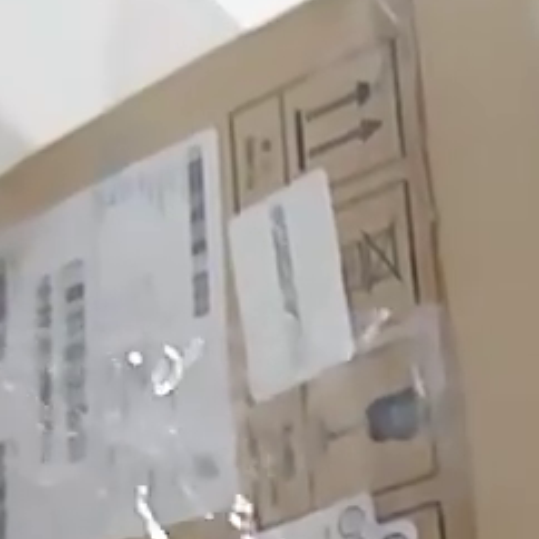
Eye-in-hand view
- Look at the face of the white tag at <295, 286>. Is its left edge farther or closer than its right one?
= farther
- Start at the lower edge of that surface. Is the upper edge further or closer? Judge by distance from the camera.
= further
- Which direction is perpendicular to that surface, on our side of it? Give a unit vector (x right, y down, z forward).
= (-0.67, -0.38, -0.63)
